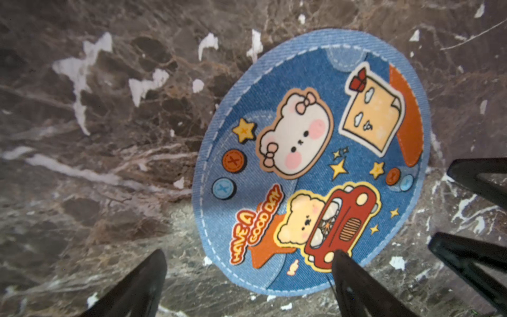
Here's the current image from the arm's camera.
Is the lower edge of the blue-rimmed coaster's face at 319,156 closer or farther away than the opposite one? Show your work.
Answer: Normal (right, down, forward): (0.25, 0.29, -0.92)
Result: Farther away.
